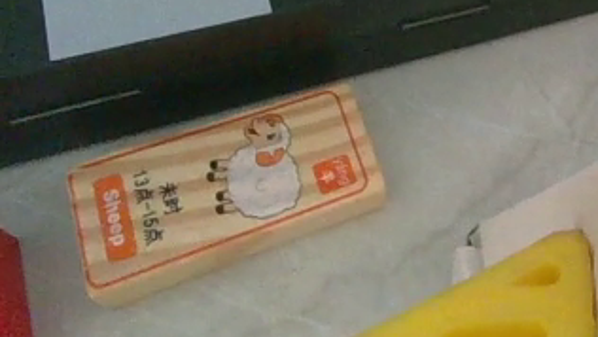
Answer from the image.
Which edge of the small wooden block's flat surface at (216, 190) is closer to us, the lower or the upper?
The lower edge

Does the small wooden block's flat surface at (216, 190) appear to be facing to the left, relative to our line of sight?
Yes

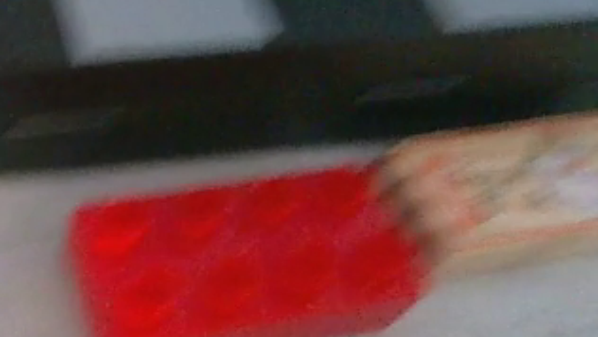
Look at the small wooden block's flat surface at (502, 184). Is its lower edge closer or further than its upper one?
Closer

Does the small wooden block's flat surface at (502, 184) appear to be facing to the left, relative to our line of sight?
No

